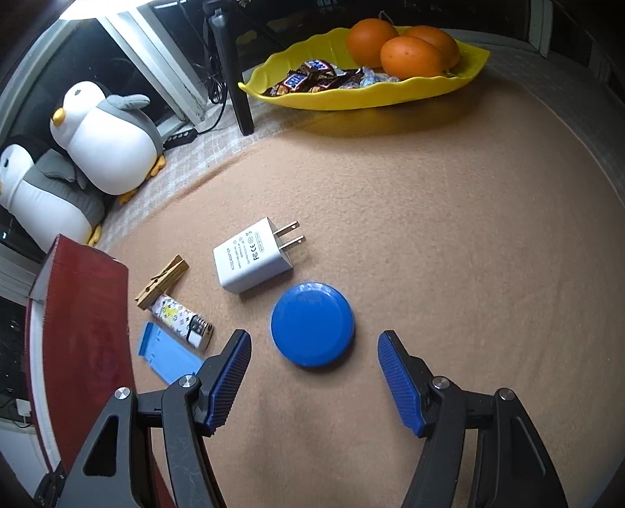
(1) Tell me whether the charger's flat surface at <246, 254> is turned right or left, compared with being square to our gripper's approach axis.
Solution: left
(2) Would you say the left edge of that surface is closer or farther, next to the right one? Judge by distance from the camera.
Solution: farther
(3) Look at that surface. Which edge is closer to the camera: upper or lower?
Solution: the lower edge
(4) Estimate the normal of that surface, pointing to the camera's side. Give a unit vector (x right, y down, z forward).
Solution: x=-0.27, y=-0.36, z=-0.89
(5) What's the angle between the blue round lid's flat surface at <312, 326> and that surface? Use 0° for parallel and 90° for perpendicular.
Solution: 1 degree
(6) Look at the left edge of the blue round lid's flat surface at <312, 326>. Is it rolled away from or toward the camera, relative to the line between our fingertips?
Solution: away from the camera
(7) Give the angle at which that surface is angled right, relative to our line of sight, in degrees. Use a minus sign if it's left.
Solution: -15
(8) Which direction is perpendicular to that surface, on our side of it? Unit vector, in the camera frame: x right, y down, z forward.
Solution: x=-0.26, y=-0.36, z=-0.90
